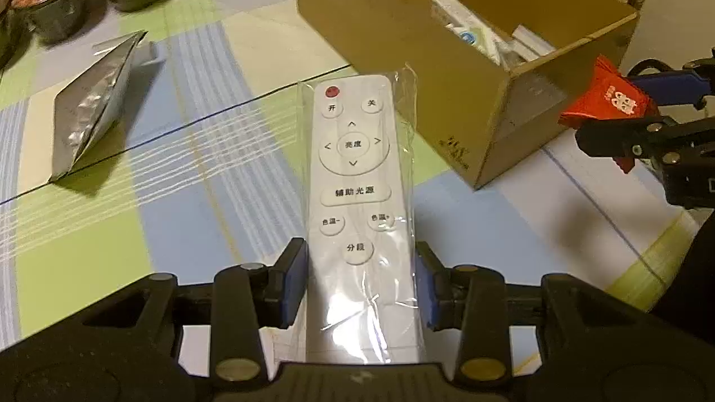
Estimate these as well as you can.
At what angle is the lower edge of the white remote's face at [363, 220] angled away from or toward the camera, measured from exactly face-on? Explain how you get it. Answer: Normal (right, down, forward): (-0.06, -0.49, -0.87)
Result: Toward by 27°
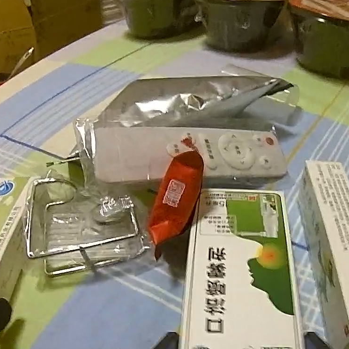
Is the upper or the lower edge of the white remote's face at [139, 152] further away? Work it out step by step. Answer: Normal (right, down, forward): (0.29, -0.51, -0.81)
Result: Upper
